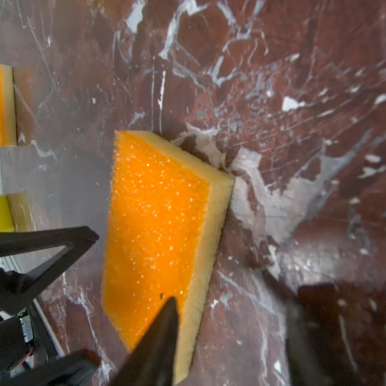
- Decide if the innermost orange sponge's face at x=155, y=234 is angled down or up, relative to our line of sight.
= down
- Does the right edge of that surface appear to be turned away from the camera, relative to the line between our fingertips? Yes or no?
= no
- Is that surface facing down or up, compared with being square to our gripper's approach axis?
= up
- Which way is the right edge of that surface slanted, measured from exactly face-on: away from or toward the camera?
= toward
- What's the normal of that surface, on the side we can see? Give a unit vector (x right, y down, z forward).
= [-0.72, 0.15, -0.68]
